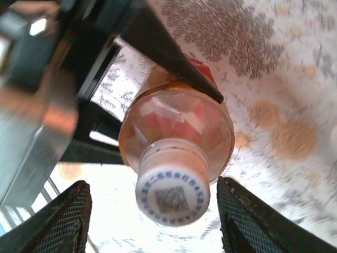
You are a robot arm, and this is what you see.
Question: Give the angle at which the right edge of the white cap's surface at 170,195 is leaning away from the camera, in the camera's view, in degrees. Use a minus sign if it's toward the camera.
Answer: 0

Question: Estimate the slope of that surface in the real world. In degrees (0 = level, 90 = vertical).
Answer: 25°.

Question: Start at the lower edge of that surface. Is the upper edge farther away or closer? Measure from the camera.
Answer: Closer.

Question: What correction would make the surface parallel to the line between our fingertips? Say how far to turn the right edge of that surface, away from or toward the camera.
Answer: Turn it 4° away from the camera.

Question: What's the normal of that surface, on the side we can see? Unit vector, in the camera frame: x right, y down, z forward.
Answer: x=0.01, y=0.40, z=-0.91

